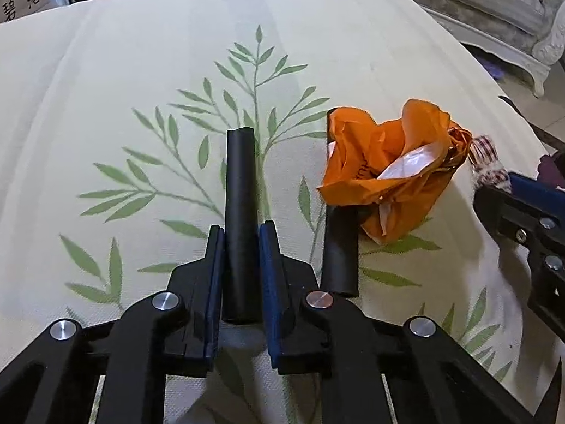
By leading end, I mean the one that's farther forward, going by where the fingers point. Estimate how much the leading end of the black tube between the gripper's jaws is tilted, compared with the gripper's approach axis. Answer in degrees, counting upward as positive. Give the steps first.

Ends: upper (240, 127); lower (242, 324)
Axis, lower to upper (right, down, forward): (-0.08, -0.87, 0.49)
Fingers: (-0.13, -0.42, 0.90)
Result: 35

